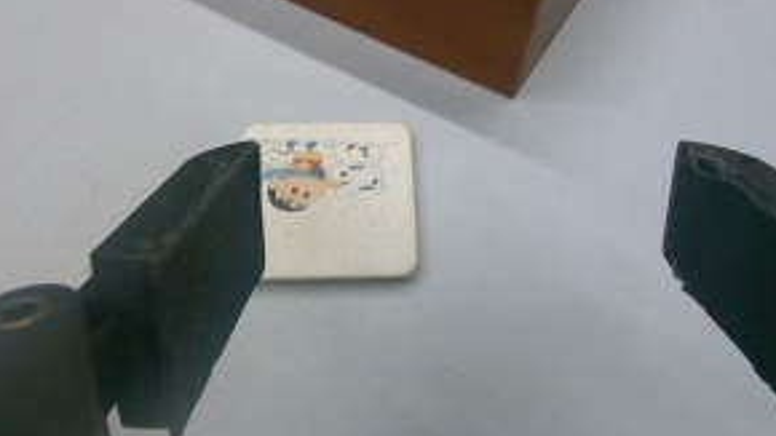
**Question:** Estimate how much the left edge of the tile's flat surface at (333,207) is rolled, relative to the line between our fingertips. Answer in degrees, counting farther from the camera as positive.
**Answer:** -2

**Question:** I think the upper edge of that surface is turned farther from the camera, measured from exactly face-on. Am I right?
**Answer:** yes

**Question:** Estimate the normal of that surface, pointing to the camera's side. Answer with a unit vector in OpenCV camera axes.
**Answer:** [0.01, -0.50, -0.87]

